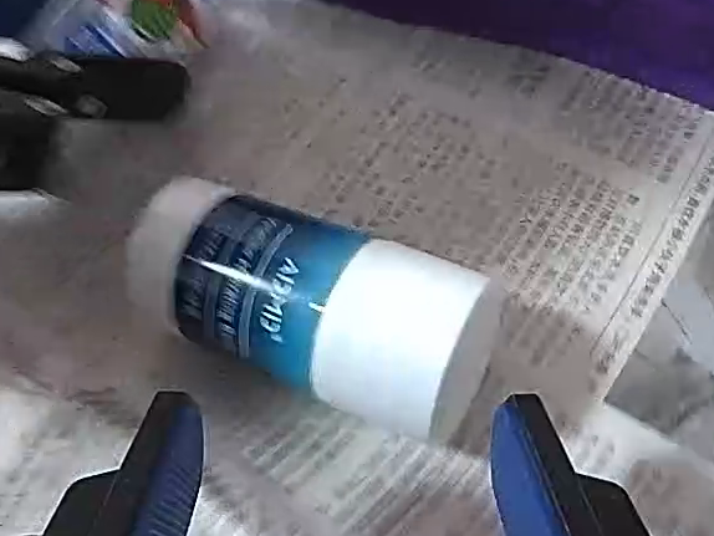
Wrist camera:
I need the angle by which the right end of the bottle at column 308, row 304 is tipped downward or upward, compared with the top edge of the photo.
24 deg down.
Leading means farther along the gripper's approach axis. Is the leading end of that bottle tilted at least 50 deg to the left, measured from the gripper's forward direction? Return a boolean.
True
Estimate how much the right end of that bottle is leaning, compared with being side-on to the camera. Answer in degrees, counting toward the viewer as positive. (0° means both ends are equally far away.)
25
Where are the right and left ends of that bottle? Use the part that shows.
column 483, row 380 and column 136, row 224
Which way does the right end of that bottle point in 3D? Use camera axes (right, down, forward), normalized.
x=0.86, y=0.35, z=-0.36
